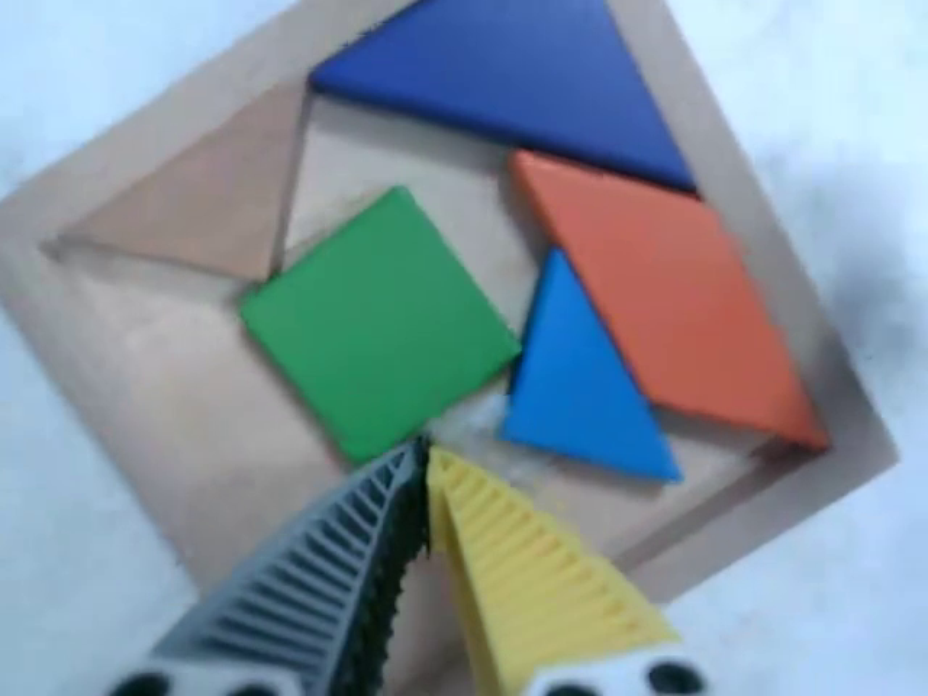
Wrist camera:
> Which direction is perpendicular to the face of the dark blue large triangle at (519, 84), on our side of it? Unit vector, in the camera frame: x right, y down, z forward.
x=0.03, y=0.08, z=-1.00
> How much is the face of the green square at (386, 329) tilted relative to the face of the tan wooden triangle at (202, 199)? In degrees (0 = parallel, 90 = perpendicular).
5 degrees.
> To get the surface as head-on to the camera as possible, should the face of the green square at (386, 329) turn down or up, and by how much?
Turn it 5 degrees up.
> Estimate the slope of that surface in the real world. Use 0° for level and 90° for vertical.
3 degrees.
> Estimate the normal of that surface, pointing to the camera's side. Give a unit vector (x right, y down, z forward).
x=-0.01, y=0.11, z=-0.99
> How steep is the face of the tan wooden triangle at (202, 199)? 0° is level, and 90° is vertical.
6 degrees.
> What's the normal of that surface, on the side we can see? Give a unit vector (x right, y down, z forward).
x=0.04, y=0.19, z=-0.98
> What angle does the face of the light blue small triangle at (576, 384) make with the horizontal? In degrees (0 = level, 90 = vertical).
3 degrees.
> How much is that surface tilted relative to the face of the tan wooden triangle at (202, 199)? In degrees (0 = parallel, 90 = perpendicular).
4 degrees.
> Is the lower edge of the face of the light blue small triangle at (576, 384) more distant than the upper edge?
Yes.
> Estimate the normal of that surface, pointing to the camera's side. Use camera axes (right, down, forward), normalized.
x=0.06, y=0.12, z=-0.99
